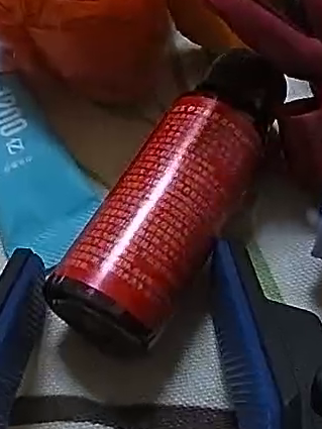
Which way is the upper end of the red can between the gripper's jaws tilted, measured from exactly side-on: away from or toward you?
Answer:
Away.
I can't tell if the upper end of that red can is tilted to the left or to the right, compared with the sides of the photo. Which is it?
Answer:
Right.
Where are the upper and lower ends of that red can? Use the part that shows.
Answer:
(261, 56) and (86, 338)
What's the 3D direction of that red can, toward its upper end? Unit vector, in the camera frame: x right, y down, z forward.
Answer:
[0.48, -0.77, 0.42]
